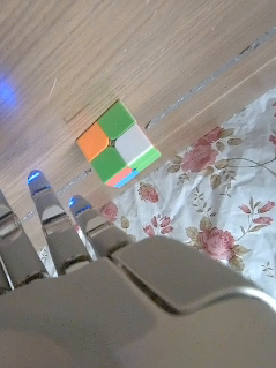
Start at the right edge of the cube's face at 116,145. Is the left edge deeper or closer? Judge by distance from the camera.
Deeper.
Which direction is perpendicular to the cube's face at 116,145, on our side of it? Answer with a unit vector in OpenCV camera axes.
x=-0.21, y=-0.07, z=-0.98
